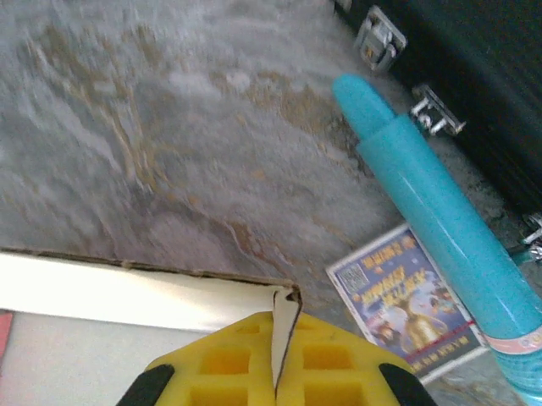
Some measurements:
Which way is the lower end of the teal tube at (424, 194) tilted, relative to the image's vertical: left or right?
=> Right.
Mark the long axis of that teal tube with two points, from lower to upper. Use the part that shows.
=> (524, 336) and (340, 77)
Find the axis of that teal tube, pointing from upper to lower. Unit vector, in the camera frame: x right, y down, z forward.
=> x=0.58, y=0.81, z=0.00
